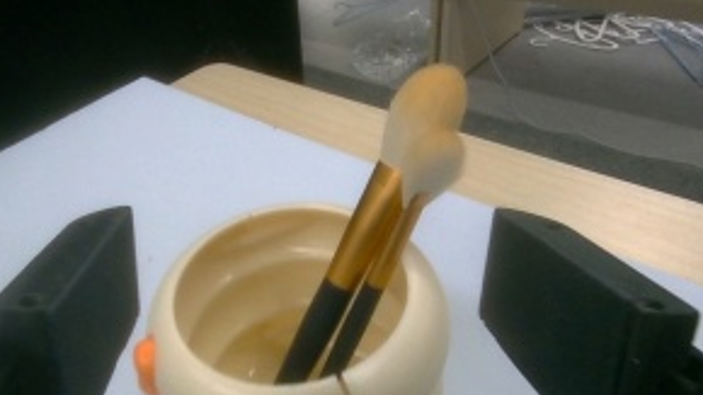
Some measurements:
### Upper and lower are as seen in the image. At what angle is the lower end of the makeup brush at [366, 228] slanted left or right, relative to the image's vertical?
25° left

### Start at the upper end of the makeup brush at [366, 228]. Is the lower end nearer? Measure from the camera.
no

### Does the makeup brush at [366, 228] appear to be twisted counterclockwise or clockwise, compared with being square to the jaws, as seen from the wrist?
clockwise

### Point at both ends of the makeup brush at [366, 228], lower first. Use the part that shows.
[291, 389] and [442, 63]

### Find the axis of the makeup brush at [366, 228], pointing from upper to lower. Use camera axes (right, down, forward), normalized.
x=-0.39, y=0.89, z=0.24

